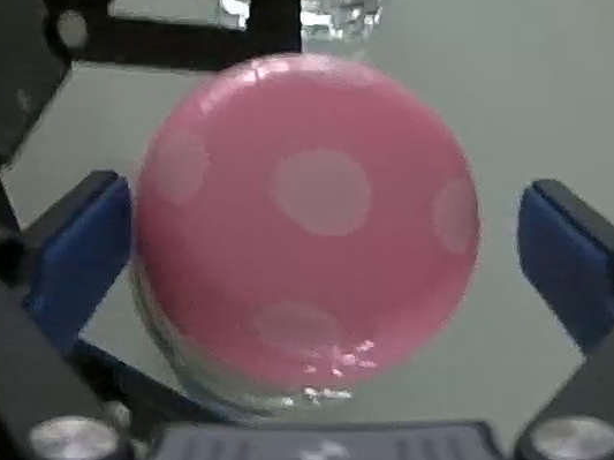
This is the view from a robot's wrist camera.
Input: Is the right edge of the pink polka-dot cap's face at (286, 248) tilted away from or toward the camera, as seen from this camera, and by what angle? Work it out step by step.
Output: Normal (right, down, forward): [-0.19, 0.31, -0.93]
Result: Toward by 13°
